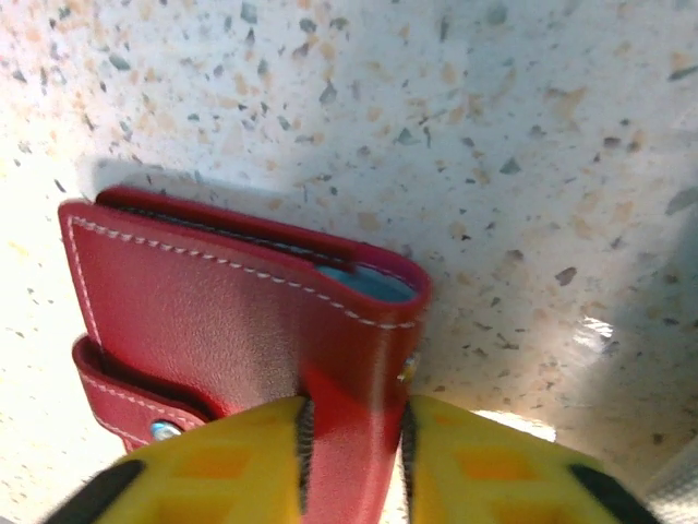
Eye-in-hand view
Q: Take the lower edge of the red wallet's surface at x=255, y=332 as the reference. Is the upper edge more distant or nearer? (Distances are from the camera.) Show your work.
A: Normal (right, down, forward): [-0.33, 0.43, -0.84]
Result: nearer
